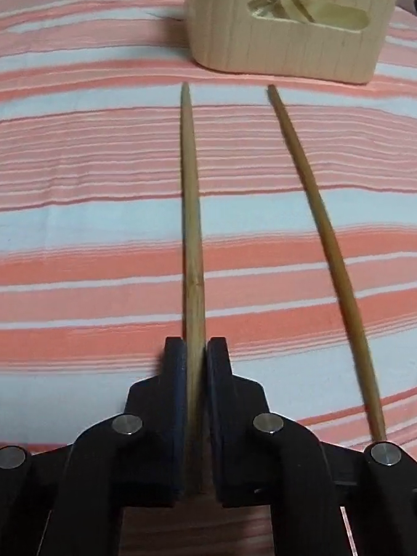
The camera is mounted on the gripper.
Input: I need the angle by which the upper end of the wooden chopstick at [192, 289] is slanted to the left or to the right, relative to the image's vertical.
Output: 2° to the left
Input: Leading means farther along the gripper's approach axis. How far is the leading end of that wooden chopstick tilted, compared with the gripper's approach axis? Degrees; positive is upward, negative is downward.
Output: 37
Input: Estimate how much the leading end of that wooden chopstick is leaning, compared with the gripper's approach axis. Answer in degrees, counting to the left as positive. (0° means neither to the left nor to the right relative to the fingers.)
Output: 1
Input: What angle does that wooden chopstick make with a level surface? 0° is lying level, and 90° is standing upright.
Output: 1°
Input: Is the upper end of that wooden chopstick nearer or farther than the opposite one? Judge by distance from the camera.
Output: farther
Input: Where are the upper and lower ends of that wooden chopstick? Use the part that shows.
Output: [187, 83] and [198, 494]
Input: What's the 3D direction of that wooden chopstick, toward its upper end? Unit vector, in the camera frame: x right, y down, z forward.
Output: x=-0.05, y=-0.83, z=0.56
